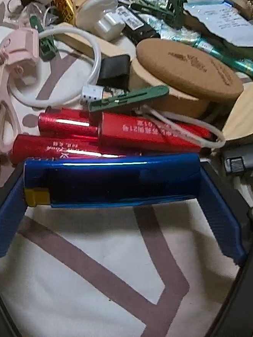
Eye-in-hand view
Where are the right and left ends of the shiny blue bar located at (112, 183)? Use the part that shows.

(201, 176) and (23, 182)

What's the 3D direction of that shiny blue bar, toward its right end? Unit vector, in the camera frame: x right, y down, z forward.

(0.99, -0.04, 0.13)

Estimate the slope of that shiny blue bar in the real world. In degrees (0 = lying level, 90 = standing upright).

0 degrees.

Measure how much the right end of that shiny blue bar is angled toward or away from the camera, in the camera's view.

Away by 5 degrees.

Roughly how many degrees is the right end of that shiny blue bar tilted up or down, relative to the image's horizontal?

Up by 2 degrees.

